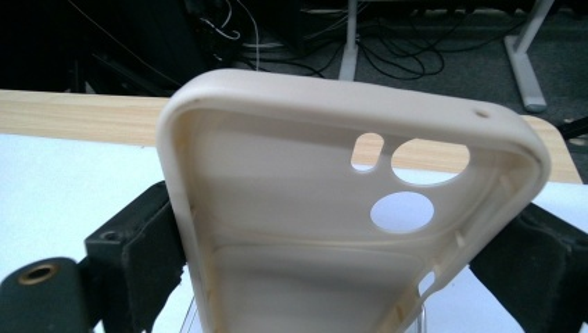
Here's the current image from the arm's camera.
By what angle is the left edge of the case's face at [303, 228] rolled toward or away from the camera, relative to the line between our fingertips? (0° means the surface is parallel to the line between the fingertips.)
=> 3° away
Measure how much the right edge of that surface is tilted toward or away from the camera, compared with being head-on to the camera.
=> 2° toward
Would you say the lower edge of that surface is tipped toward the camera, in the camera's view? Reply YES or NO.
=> NO
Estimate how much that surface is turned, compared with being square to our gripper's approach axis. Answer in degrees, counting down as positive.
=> 16
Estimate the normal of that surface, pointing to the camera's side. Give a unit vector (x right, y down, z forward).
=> [-0.05, 0.56, -0.83]
